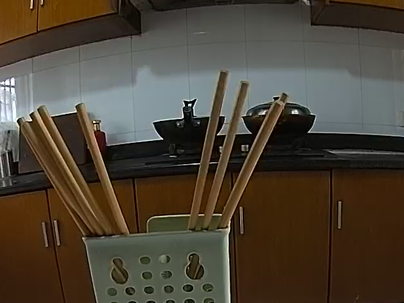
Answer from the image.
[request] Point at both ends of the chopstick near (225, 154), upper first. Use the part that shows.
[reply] (247, 81) and (204, 229)
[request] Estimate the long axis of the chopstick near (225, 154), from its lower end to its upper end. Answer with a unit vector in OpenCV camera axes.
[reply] (0.22, -0.91, -0.35)
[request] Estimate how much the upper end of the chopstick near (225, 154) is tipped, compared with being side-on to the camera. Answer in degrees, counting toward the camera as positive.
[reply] 21
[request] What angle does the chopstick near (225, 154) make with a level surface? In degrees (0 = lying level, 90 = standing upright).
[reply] 65°.
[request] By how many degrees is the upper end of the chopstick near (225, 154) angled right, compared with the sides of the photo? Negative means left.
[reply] 16
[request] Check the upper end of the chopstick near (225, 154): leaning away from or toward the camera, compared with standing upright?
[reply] Toward the camera.
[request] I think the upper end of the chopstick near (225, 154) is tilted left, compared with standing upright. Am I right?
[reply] No.
